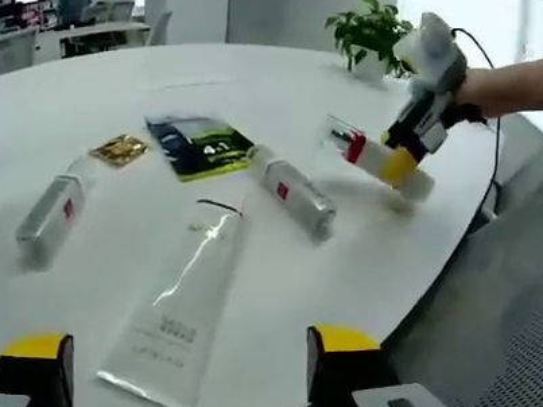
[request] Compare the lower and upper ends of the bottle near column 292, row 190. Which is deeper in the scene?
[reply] upper
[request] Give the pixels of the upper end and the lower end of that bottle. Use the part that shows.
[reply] column 250, row 149 and column 332, row 232
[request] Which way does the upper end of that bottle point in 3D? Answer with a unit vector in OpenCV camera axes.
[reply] x=-0.57, y=-0.63, z=0.52
